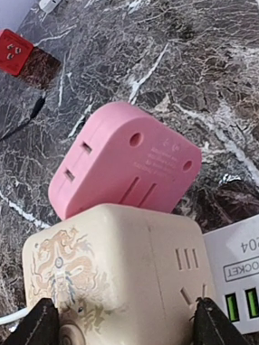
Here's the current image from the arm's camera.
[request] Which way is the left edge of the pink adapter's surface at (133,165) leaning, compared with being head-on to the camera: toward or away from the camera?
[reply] Toward.
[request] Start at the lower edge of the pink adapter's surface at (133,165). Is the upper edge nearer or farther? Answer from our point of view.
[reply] Nearer.
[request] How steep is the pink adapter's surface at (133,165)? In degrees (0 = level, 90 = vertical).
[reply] 88 degrees.
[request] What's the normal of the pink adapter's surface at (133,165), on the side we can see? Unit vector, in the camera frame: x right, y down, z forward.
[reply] [0.54, 0.51, -0.67]
